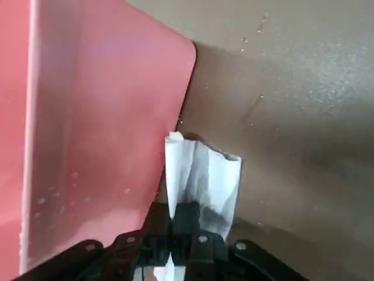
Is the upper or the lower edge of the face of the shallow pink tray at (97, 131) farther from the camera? Lower.
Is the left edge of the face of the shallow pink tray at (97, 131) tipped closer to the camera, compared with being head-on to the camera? Yes.
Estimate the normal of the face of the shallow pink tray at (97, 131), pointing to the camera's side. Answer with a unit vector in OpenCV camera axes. [0.80, 0.41, -0.45]
